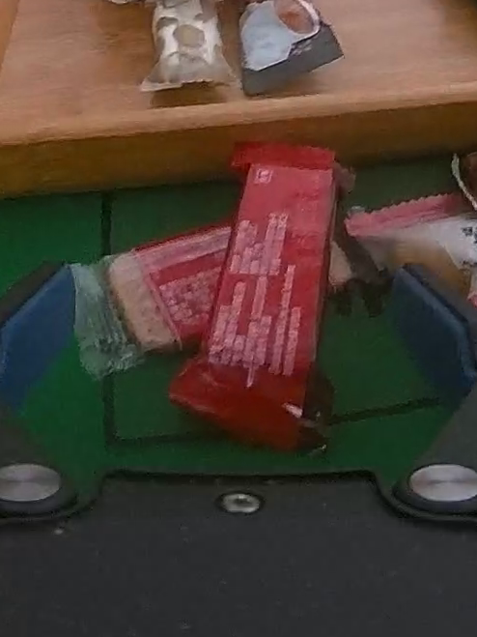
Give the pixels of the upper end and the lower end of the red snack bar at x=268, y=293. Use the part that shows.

x=299, y=144 and x=236, y=441

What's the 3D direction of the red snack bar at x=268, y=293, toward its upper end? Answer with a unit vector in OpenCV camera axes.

[0.19, -0.83, 0.53]

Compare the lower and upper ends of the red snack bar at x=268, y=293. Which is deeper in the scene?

The upper end.

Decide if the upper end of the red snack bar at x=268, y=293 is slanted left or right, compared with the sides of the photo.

Right.

